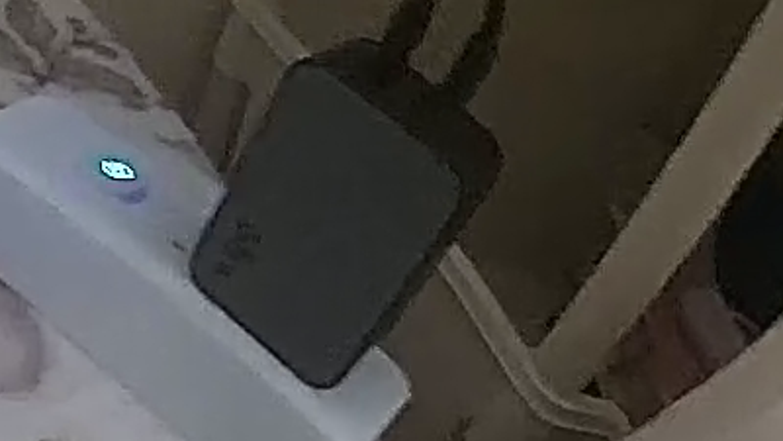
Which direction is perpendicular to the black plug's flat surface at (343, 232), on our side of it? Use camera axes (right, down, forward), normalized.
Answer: [-0.27, 0.31, -0.91]
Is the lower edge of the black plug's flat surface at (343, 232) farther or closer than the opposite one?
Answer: Farther
